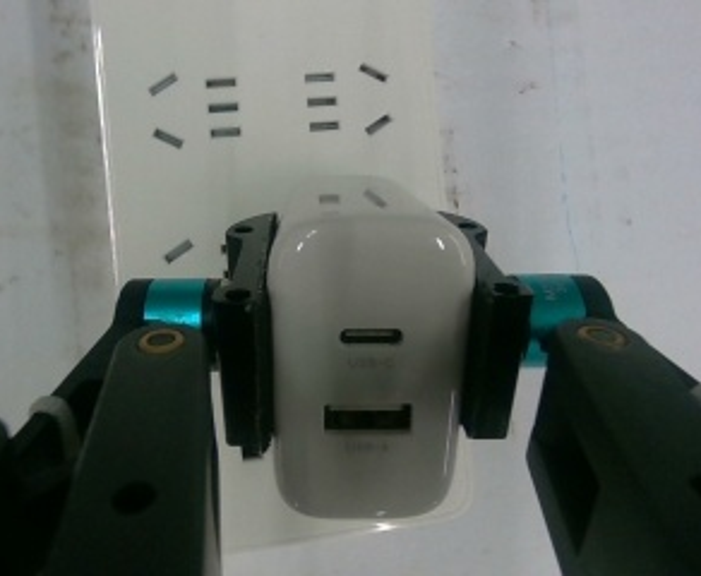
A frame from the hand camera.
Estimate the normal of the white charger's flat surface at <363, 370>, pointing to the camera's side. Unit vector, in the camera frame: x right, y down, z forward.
x=0.06, y=0.31, z=-0.95
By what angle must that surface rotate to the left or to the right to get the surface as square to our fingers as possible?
turn it 1° right
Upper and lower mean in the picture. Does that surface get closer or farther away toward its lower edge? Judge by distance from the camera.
farther away
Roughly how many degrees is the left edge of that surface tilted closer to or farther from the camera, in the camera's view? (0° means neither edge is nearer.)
5° closer
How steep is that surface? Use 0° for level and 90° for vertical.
20°
